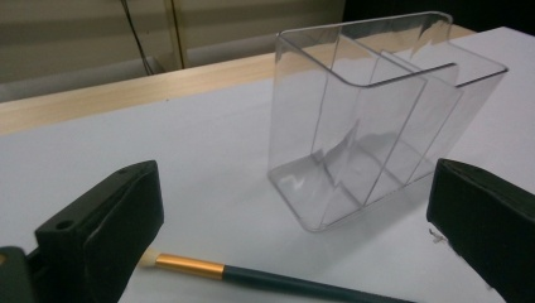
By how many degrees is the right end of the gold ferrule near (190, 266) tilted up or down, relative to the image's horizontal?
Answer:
down by 12°
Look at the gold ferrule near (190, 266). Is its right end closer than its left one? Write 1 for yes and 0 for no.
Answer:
1
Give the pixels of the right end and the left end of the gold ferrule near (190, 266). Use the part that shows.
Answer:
(222, 272) and (156, 259)
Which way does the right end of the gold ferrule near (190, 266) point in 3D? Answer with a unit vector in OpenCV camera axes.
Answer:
(0.98, 0.15, -0.10)
